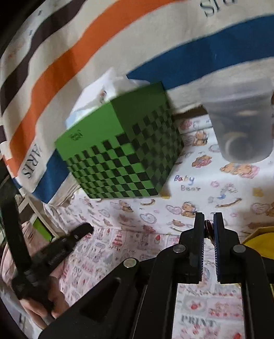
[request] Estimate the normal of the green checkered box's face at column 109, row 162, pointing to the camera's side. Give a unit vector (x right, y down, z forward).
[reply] (-0.45, 0.60, -0.66)
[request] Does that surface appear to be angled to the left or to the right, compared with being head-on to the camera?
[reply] left
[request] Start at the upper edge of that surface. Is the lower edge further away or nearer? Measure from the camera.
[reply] further away
